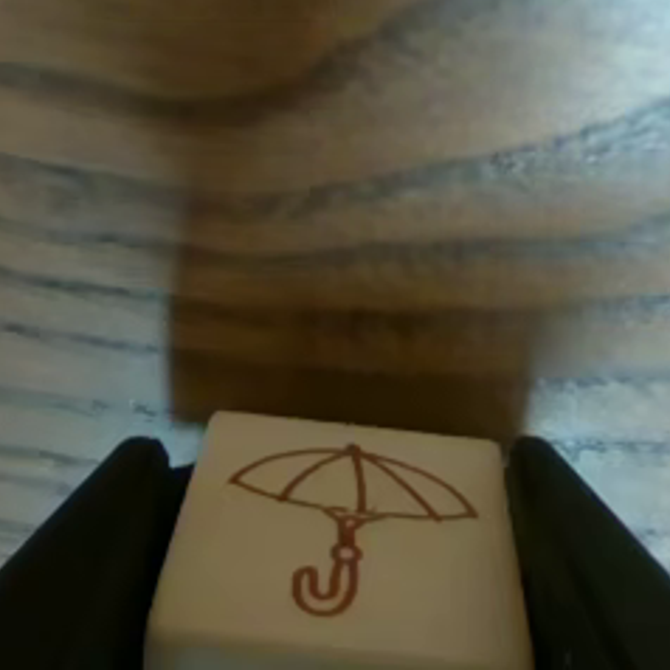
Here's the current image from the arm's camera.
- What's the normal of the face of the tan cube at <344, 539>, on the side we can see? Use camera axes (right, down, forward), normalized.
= x=0.08, y=-0.81, z=-0.58
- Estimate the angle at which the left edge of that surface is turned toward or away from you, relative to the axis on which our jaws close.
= Toward by 3°
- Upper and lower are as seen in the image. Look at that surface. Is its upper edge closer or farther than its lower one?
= Farther
